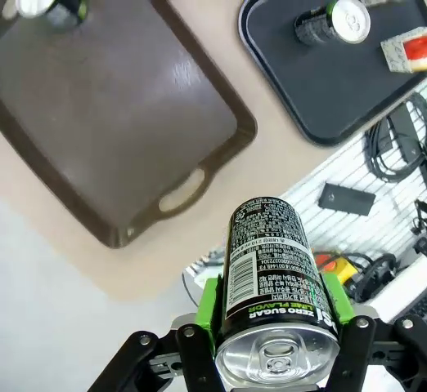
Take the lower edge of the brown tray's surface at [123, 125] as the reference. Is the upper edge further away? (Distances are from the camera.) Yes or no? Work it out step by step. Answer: Normal (right, down, forward): x=0.13, y=0.38, z=-0.92
Result: No
